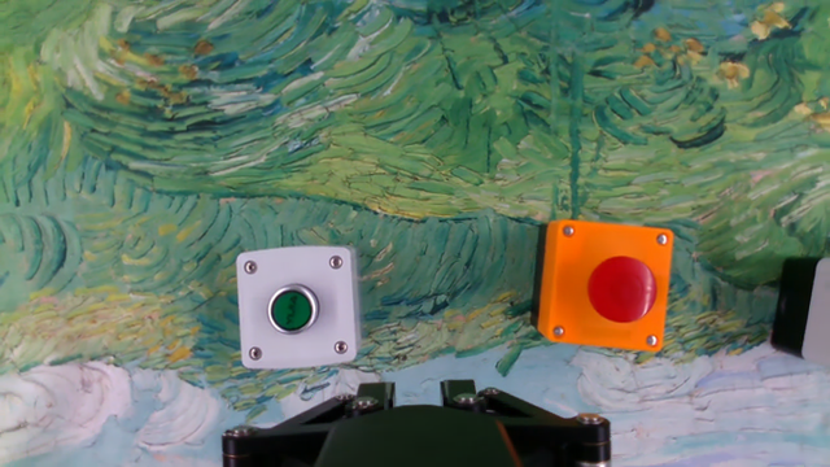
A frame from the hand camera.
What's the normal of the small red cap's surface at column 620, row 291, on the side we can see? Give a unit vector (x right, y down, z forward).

(0.00, -0.02, -1.00)

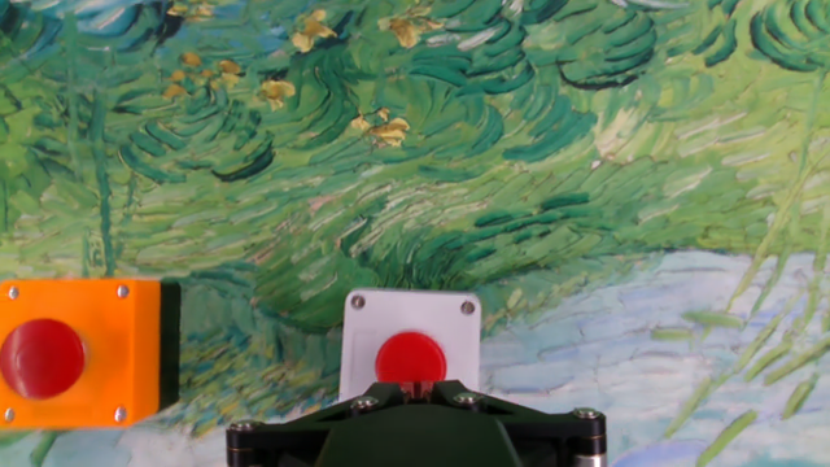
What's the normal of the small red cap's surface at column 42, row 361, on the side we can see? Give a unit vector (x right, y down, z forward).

(0.08, -0.13, -0.99)

